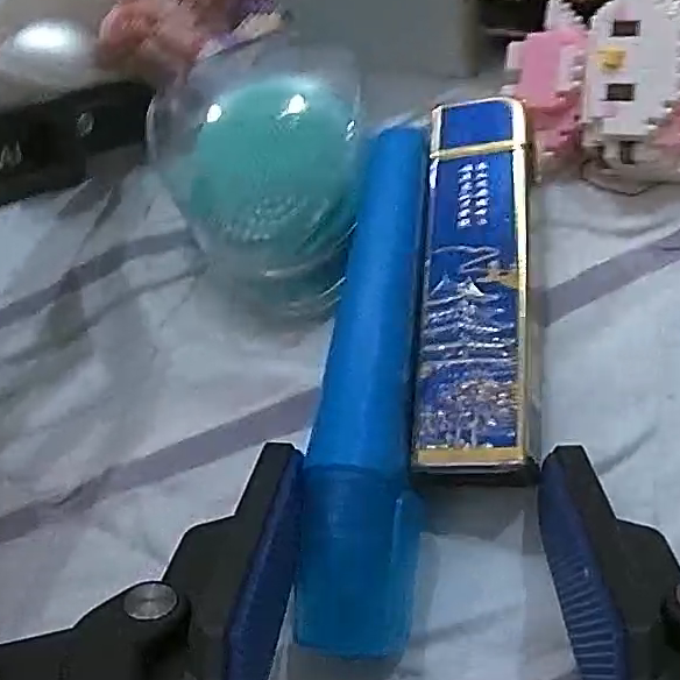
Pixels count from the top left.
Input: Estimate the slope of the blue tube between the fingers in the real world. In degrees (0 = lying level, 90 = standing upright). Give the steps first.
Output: Ends: upper column 400, row 127; lower column 341, row 656
Axis, lower to upper (right, down, forward): (0.13, -0.88, 0.45)
Up: (-0.28, -0.49, -0.83)
Result: 1 degree
